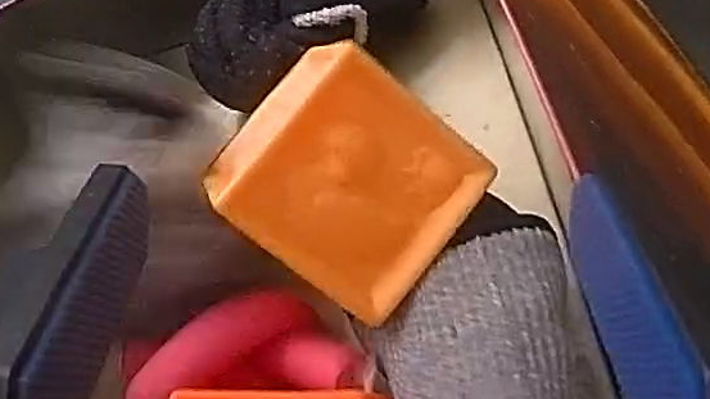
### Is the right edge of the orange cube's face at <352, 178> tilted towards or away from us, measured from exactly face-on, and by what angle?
15 deg away

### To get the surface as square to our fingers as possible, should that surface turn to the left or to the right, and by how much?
turn it 16 deg left

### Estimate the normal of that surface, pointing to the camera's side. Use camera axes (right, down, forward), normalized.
[0.25, 0.20, -0.95]

